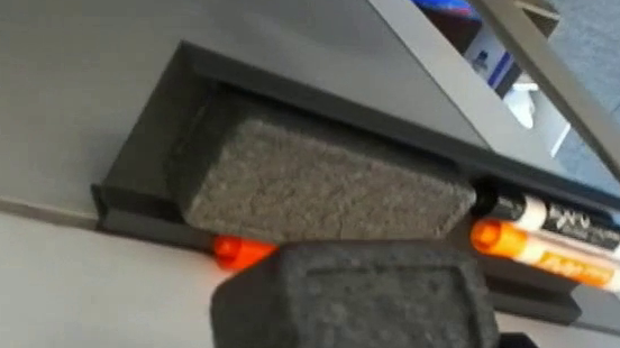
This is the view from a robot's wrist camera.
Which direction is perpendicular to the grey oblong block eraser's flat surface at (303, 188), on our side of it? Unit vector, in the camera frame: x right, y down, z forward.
[0.33, 0.59, -0.74]
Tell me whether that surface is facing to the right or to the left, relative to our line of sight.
Right
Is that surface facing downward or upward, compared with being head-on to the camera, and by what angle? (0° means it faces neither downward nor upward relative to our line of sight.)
Down by 40 degrees
